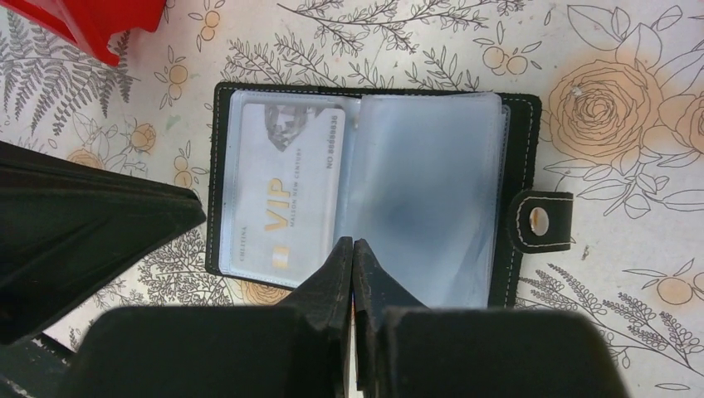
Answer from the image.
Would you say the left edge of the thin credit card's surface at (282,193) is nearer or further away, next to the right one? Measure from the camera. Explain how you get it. Normal (right, down, forward): [-0.29, 0.06, -0.95]
Result: Further away.
